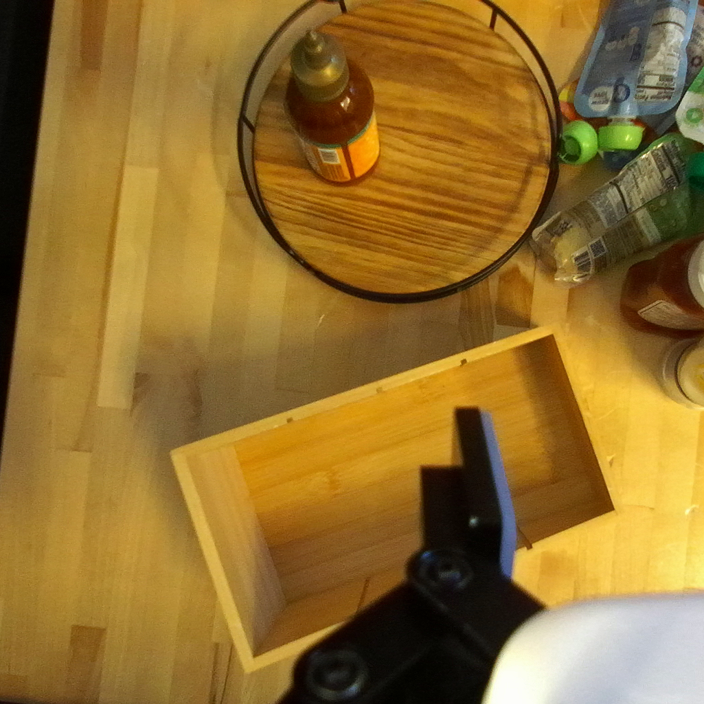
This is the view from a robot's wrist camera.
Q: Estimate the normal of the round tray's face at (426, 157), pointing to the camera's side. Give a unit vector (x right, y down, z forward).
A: x=-0.10, y=-0.05, z=-0.99
